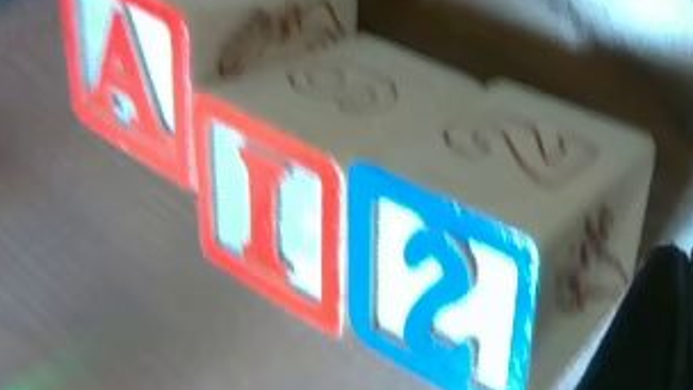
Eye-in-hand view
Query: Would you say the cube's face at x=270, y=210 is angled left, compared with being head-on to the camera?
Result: Yes.
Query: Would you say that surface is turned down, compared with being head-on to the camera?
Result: Yes.
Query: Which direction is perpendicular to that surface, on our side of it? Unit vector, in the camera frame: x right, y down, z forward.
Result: [-0.72, 0.40, -0.56]
